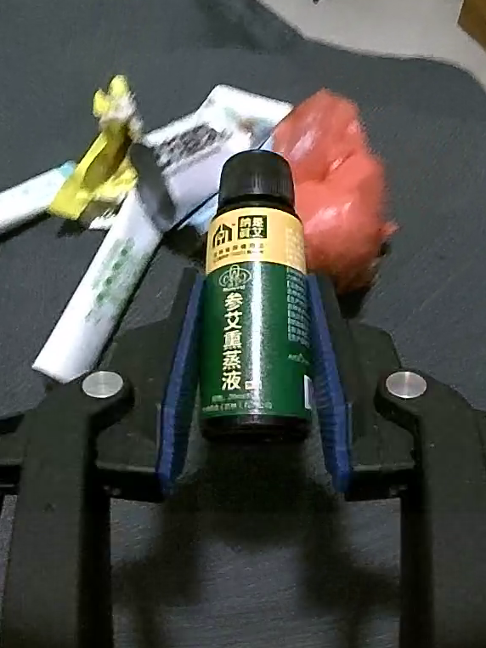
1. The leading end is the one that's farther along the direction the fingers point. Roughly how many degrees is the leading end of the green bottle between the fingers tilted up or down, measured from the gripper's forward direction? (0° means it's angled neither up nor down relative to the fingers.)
up by 34°
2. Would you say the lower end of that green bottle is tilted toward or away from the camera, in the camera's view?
toward the camera
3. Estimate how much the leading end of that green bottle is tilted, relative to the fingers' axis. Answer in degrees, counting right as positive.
4
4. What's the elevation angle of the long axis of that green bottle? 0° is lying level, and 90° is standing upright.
8°
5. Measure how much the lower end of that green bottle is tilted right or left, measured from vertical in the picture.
left by 4°
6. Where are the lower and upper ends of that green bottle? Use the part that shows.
column 246, row 441 and column 264, row 151
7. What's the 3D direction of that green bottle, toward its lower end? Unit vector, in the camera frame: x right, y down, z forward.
(-0.07, 0.92, -0.38)
